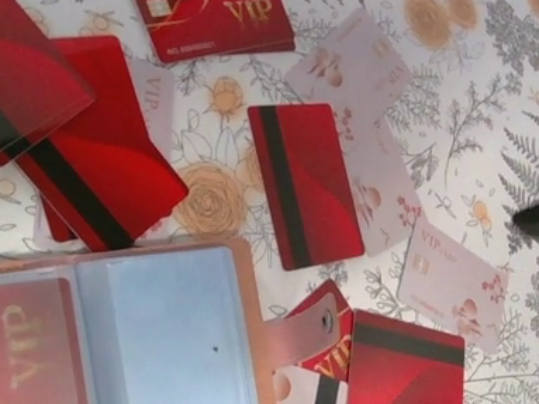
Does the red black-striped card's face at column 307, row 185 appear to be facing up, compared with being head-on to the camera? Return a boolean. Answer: true
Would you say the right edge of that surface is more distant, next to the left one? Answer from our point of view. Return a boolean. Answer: true
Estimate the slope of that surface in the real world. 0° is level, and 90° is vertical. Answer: 1 degree
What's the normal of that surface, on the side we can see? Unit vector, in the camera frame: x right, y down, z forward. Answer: (0.51, -0.23, -0.83)
